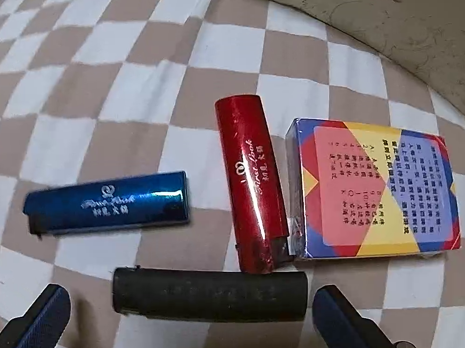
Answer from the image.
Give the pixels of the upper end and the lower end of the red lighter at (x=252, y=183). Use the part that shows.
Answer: (x=234, y=95) and (x=266, y=272)
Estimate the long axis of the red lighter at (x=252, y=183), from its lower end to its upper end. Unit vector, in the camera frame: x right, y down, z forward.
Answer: [-0.15, -0.94, 0.31]
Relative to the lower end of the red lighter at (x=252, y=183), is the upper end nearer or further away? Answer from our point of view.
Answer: further away
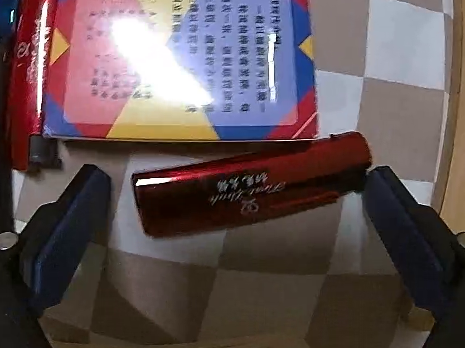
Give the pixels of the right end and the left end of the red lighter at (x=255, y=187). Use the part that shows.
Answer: (x=371, y=157) and (x=136, y=208)
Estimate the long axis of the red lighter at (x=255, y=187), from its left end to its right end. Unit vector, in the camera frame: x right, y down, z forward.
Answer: [0.98, -0.20, 0.09]
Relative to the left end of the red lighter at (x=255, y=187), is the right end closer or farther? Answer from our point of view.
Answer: farther
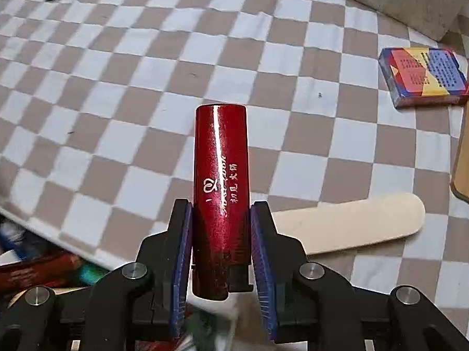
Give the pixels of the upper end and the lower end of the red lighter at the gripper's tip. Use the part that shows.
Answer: (x=220, y=104) and (x=220, y=299)
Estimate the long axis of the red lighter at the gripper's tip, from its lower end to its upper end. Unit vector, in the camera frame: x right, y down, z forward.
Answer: [0.00, -0.99, 0.15]
